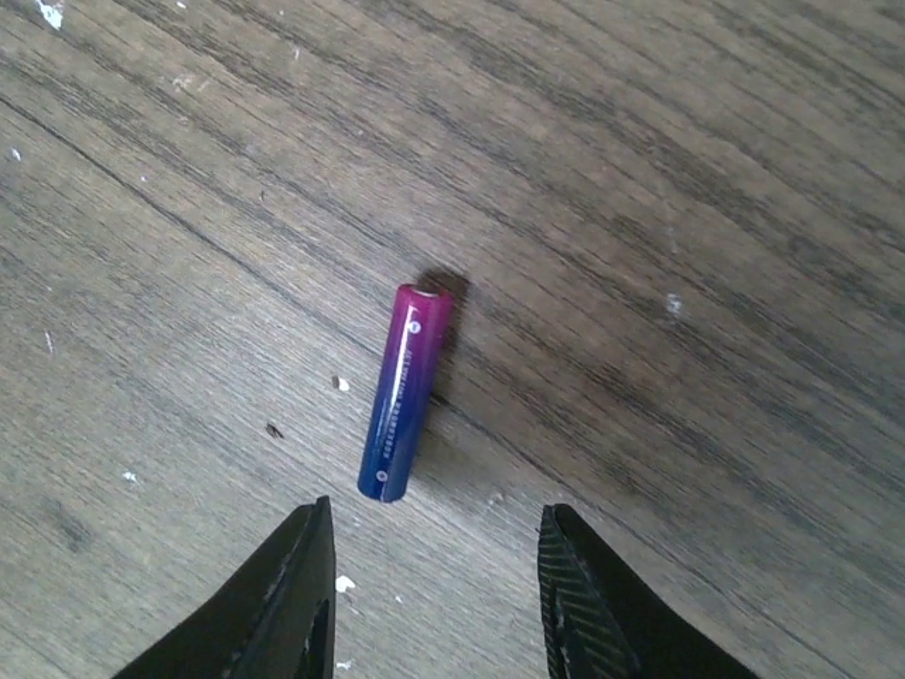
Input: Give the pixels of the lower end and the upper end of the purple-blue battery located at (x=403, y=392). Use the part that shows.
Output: (x=379, y=500) and (x=426, y=287)
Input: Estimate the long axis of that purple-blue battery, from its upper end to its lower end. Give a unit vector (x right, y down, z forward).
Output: (-0.23, 0.94, 0.27)
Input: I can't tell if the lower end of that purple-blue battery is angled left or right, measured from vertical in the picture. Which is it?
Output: left
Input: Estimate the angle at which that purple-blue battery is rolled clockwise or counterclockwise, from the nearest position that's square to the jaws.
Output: clockwise by 13°
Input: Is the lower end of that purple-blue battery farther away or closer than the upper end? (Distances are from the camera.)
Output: farther away
